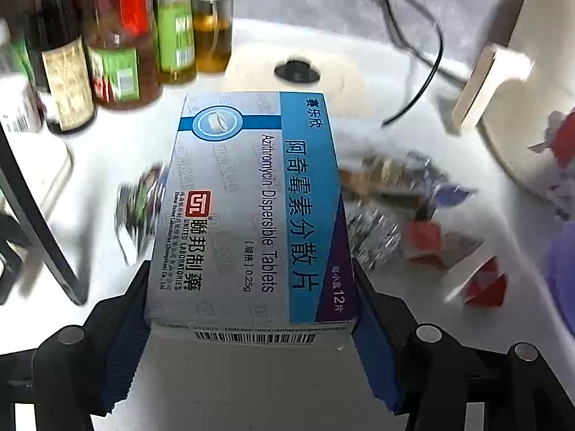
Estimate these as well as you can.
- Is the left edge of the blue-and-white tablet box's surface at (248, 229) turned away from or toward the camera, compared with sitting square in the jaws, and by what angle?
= away by 2°
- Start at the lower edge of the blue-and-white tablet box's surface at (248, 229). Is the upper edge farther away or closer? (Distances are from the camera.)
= farther away
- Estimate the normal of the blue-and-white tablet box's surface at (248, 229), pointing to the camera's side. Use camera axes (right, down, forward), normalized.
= (0.07, -0.53, -0.84)
